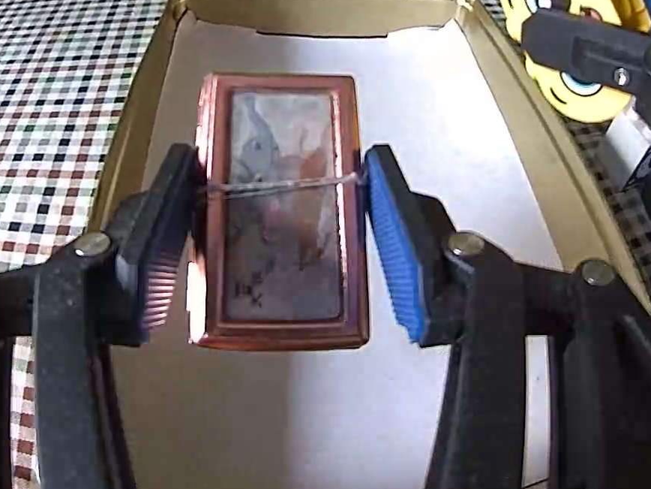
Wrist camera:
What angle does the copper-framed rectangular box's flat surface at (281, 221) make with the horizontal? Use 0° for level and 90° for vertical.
26°
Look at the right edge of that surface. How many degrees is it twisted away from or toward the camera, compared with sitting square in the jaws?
4° away from the camera
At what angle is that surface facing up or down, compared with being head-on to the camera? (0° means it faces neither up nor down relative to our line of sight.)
9° up
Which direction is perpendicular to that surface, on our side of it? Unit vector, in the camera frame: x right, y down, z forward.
[0.18, -0.10, -0.98]
